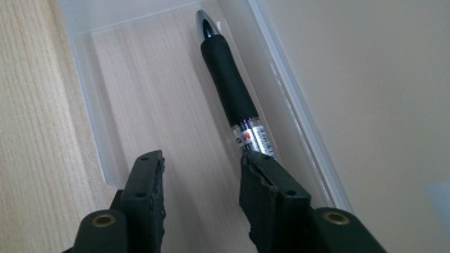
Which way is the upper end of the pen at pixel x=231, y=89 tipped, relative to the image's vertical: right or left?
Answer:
Left
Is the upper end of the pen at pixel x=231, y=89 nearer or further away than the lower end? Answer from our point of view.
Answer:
Further away
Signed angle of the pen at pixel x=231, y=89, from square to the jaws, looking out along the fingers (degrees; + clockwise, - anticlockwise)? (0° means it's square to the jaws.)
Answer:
-21
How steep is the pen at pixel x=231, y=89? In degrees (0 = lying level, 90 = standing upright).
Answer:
1 deg
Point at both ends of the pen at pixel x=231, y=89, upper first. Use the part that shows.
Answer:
x=199, y=10 and x=261, y=162
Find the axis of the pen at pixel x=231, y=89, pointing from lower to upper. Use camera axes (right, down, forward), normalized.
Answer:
[-0.35, -0.90, 0.24]
